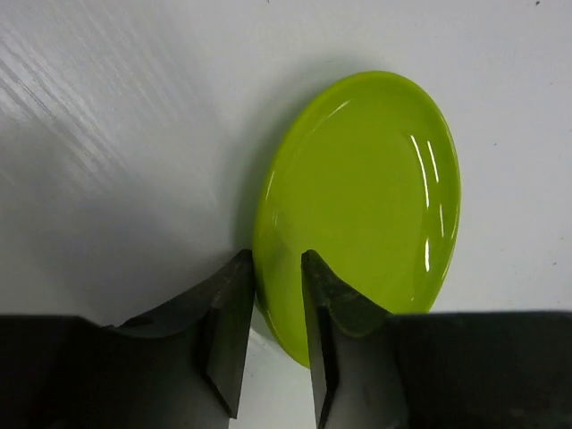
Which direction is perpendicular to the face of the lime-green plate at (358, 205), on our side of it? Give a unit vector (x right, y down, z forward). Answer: x=0.57, y=0.15, z=-0.81
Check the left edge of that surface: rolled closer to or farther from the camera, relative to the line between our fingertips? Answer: closer to the camera
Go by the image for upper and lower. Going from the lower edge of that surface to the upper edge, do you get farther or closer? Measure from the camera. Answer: closer
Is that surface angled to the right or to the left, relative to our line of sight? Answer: to the right
